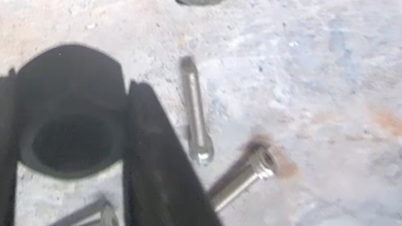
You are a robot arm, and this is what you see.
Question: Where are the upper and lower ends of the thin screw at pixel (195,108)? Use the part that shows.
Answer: (188,57) and (202,165)

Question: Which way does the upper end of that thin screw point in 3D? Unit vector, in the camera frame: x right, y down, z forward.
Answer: x=-0.06, y=-0.62, z=-0.78

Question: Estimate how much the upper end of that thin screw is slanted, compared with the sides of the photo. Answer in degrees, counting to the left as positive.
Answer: 8

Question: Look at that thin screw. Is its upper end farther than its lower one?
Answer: No.

